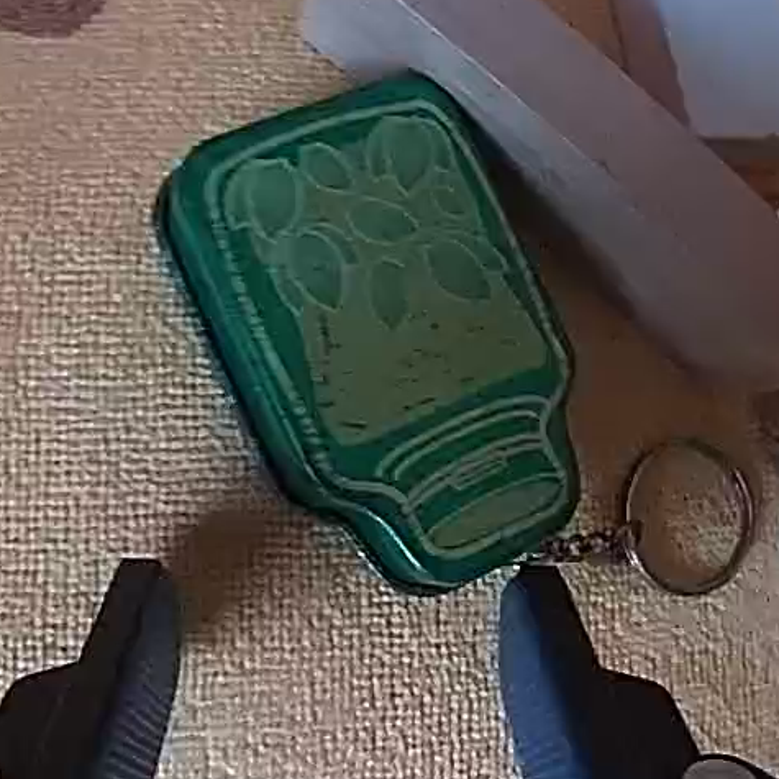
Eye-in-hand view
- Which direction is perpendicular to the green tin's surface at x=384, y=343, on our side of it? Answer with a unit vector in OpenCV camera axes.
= [0.26, -0.14, -0.96]
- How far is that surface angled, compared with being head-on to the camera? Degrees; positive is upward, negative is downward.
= 11
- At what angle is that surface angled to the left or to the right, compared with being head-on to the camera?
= To the right by 15 degrees
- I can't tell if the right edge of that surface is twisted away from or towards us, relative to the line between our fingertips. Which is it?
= Away from us
